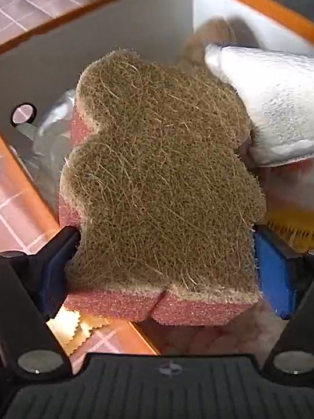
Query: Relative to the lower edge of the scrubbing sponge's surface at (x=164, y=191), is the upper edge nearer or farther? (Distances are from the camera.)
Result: Farther
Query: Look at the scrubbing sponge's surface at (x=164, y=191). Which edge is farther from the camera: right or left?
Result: The right edge
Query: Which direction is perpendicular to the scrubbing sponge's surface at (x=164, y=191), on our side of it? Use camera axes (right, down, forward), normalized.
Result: [0.20, -0.49, -0.85]
